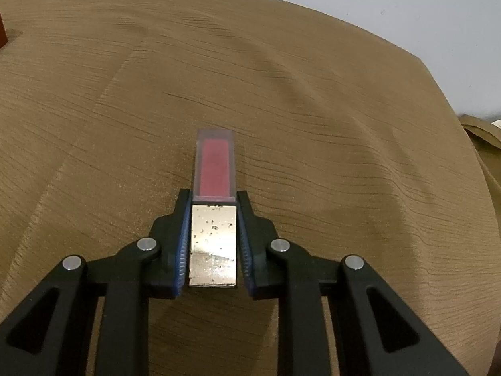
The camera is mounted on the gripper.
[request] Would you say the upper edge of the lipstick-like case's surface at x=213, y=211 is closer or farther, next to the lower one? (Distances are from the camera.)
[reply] farther
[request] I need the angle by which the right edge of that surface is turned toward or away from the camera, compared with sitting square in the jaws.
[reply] 1° away
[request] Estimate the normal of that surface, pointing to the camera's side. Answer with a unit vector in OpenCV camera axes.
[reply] x=0.15, y=-0.44, z=-0.88
